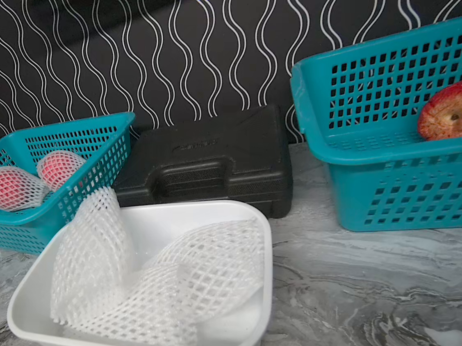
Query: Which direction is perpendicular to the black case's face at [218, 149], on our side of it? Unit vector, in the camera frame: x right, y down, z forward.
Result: [-0.14, -0.84, -0.52]
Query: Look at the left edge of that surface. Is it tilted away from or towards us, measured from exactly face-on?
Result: Away from us.
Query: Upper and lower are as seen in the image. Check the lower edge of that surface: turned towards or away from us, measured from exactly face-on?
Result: Towards us.
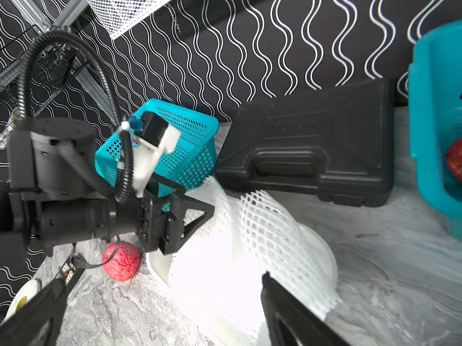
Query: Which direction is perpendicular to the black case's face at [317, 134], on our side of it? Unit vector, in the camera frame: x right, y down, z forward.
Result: [-0.31, -0.60, -0.74]
